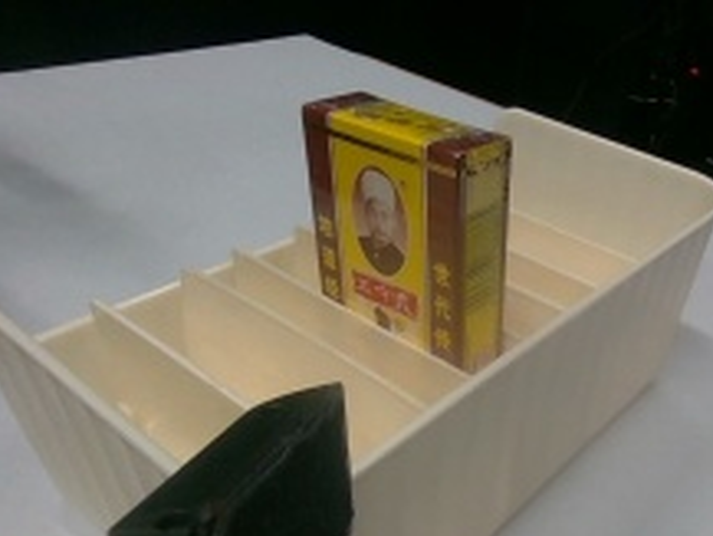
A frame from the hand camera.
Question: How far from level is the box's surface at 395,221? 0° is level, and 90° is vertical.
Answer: 90°.

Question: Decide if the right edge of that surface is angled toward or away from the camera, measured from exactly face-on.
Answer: Toward the camera.

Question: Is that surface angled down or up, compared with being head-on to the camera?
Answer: Down.

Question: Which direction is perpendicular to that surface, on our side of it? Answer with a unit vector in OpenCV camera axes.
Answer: (-0.67, 0.38, -0.64)

